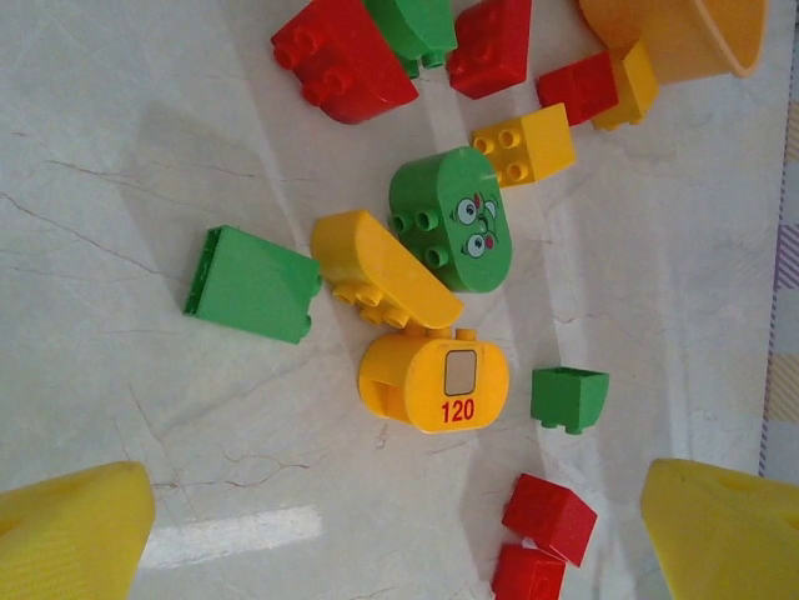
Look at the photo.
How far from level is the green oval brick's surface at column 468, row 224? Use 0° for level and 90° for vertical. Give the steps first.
Normal (right, down, forward): [0.63, 0.03, -0.78]
Up: [0.64, 0.03, -0.77]
Result: 1 degree.
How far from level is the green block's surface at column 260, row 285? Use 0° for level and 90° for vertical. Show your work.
Normal (right, down, forward): [0.63, 0.03, -0.77]
Up: [0.64, 0.03, -0.77]
Result: 0 degrees.
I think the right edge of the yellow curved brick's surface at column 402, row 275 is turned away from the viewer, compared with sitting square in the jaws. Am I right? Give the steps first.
Normal (right, down, forward): [0.63, 0.04, -0.78]
Line between the fingertips: [1.00, -0.01, 0.01]
Result: Yes.
